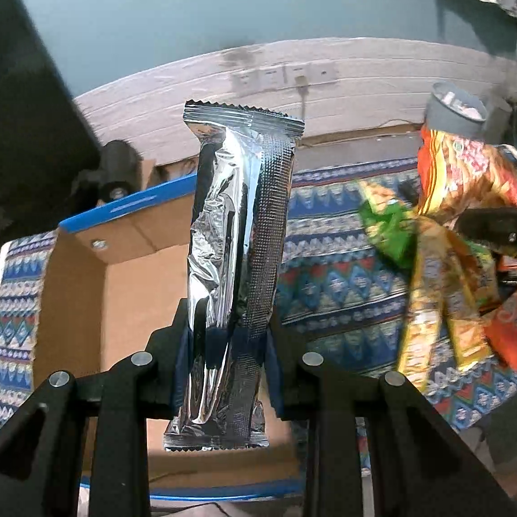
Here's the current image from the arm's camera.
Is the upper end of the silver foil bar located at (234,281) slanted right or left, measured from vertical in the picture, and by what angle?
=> Right by 6°
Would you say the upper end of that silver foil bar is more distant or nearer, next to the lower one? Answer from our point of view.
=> Nearer
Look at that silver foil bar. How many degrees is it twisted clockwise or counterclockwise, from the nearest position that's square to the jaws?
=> Clockwise by 5°
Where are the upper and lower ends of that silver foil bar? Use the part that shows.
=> (249,104) and (215,456)
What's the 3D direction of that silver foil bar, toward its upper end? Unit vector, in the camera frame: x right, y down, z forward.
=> [0.10, -0.99, -0.12]
